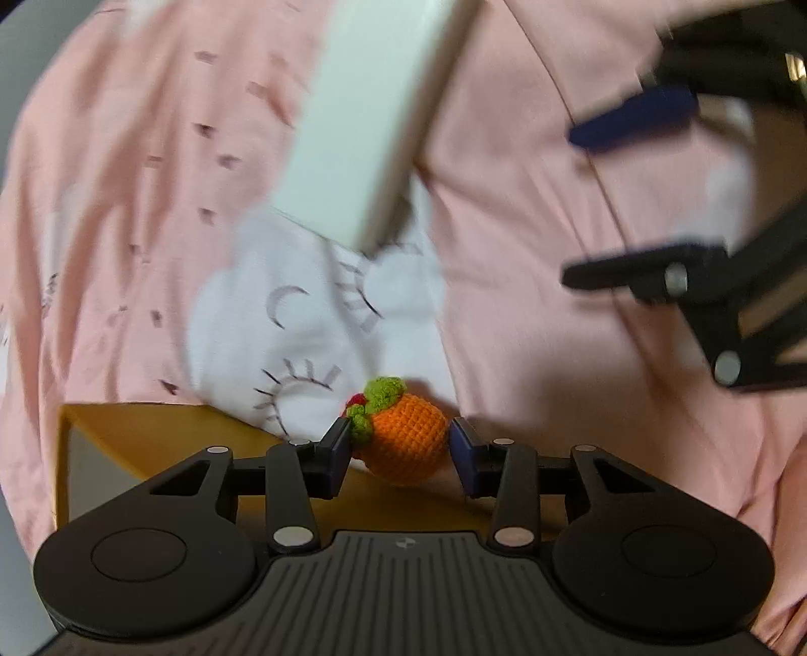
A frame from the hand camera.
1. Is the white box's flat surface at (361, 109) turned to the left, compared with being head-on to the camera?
Yes
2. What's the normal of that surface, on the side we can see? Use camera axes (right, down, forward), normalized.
(-0.38, 0.32, -0.87)
